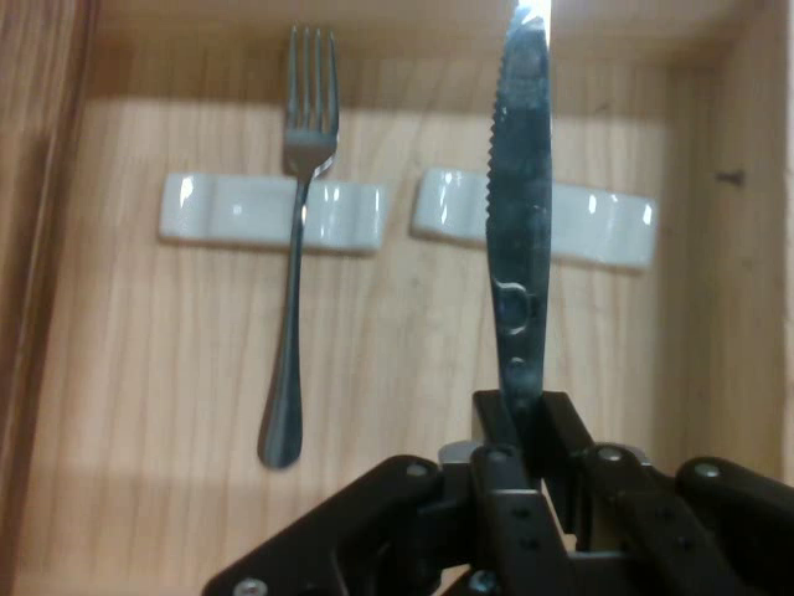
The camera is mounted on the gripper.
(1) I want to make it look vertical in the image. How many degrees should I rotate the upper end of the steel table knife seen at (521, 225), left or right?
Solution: turn it 1° left
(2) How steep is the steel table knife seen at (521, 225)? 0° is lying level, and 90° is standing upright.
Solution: 13°
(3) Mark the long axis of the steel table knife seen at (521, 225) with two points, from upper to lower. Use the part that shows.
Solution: (527, 0) and (517, 436)
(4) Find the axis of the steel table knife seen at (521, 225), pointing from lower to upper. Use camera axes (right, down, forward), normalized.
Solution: (0.01, -1.00, -0.07)
